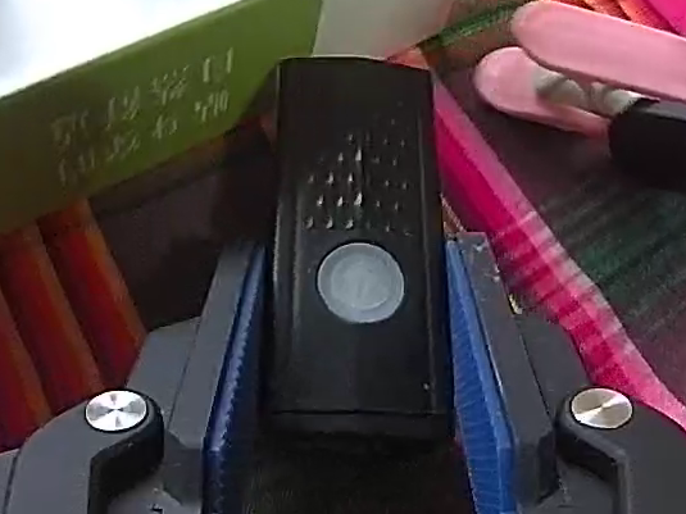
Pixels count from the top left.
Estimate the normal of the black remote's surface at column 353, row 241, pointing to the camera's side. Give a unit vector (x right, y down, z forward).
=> [0.10, -0.43, -0.90]
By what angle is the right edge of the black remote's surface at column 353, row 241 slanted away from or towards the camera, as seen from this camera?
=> away by 7°
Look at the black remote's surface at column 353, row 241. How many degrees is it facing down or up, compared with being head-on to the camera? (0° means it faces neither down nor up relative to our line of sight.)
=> up by 27°
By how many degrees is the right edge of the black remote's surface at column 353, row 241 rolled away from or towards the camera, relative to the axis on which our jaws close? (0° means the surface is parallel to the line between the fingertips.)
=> away by 6°
